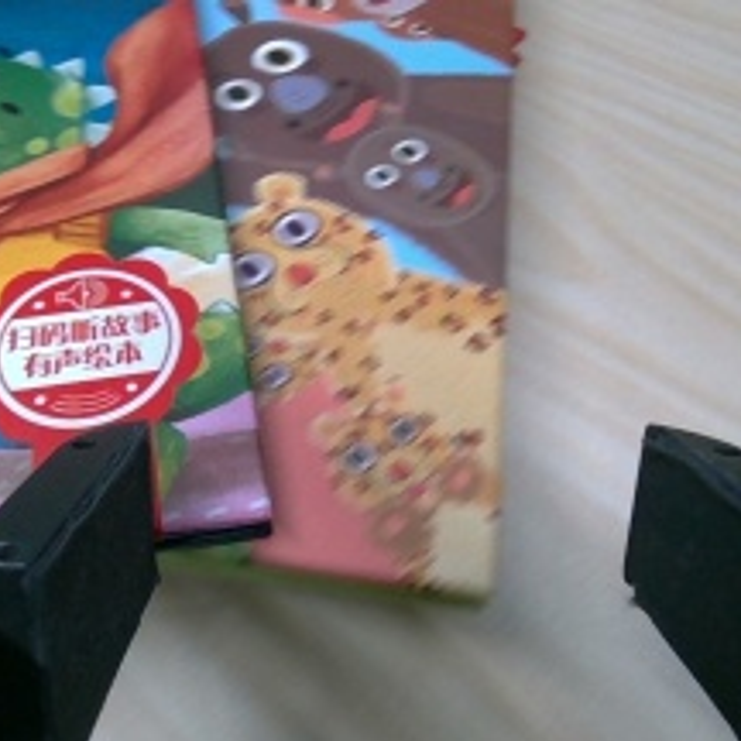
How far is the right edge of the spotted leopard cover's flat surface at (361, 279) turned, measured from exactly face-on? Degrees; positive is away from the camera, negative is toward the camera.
5

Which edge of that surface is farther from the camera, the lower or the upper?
the upper edge

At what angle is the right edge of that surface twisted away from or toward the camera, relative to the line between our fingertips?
1 degree away from the camera

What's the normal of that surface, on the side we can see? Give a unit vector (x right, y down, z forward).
(0.08, -0.54, -0.84)

